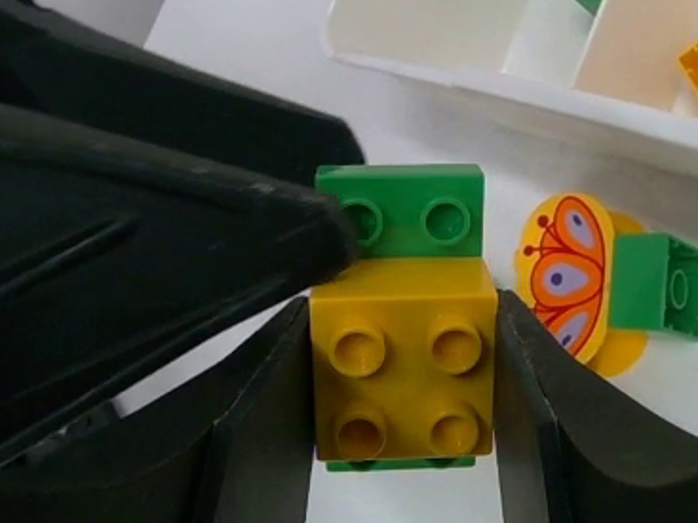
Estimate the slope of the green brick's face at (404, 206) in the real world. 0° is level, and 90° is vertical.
56°

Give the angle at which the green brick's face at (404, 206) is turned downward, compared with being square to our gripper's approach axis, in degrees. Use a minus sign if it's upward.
-39

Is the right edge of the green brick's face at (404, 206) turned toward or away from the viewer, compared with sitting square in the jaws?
Away

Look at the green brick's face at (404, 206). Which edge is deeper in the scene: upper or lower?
Lower

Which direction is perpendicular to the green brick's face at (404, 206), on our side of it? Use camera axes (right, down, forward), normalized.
[0.03, 0.25, -0.97]

